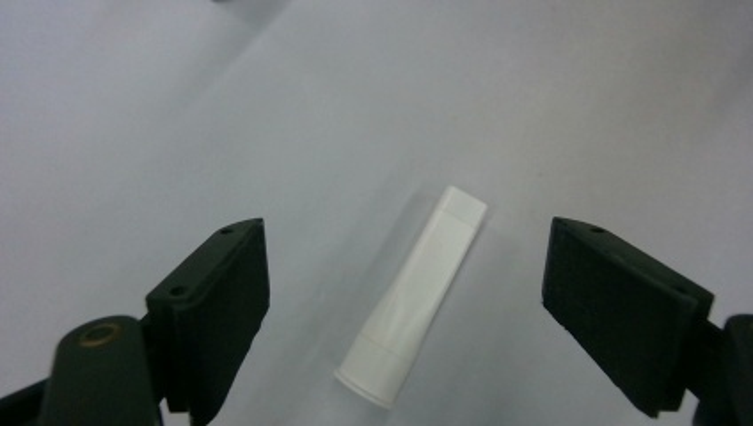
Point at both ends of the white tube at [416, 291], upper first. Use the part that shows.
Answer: [467, 194] and [361, 396]
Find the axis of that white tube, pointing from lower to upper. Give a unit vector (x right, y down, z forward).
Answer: [0.49, -0.84, 0.23]
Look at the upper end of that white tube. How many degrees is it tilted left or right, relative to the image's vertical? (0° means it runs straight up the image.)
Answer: Right by 28°.
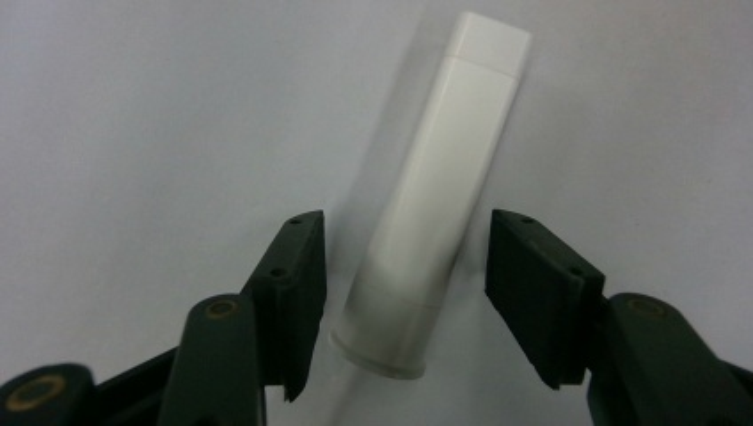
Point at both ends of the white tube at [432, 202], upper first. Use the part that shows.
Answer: [499, 22] and [370, 369]
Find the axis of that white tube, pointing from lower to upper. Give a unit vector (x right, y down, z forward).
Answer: [0.35, -0.94, -0.01]
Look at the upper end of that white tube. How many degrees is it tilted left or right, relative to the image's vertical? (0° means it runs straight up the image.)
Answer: Right by 20°.
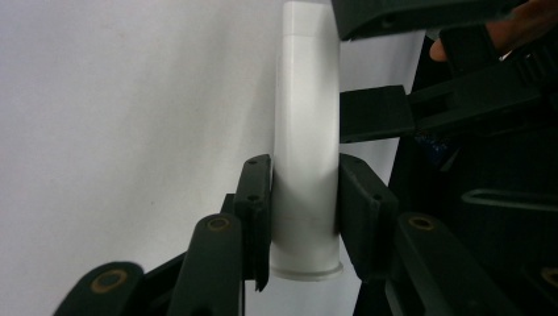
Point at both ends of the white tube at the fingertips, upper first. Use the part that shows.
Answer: [311, 2] and [304, 280]
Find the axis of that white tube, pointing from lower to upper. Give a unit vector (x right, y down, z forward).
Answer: [0.03, -1.00, 0.04]
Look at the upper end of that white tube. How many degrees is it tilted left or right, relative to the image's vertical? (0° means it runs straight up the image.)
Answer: Right by 1°.
